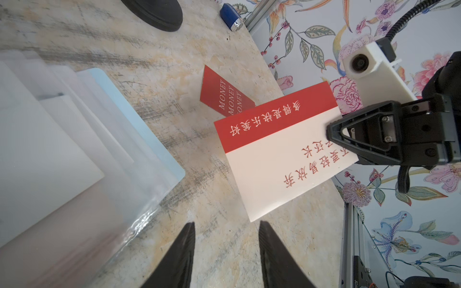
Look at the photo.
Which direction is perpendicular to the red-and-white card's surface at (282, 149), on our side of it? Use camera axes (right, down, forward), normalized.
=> (0.25, -0.12, -0.96)
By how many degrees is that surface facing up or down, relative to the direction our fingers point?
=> 35 degrees up
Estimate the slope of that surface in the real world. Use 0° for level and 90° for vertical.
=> 34 degrees
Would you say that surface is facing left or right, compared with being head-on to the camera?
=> Right
